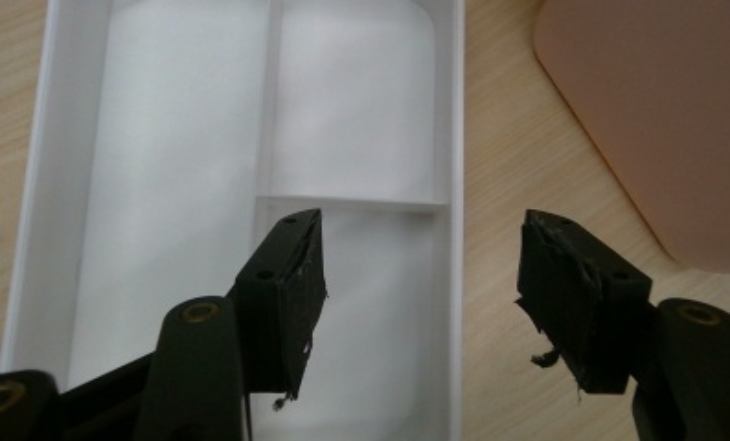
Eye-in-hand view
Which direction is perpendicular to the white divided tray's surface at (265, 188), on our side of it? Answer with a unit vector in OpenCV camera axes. [0.04, -0.11, -0.99]
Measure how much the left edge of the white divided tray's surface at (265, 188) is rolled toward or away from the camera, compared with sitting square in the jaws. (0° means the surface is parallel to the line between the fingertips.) Toward the camera by 6°.
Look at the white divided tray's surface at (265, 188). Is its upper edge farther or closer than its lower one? Farther.
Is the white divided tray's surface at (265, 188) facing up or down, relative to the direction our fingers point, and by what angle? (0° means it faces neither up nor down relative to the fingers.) Up by 24°.
